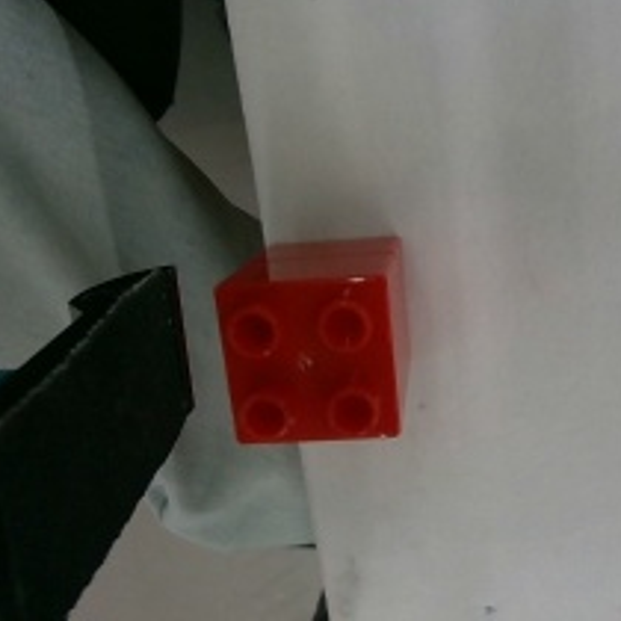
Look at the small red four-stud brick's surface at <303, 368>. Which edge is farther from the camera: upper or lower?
lower

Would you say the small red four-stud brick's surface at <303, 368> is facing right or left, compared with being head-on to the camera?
left

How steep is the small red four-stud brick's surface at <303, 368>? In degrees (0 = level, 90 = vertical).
2 degrees

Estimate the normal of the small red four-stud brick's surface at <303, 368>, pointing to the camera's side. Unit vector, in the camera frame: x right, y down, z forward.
(-0.17, 0.26, -0.95)

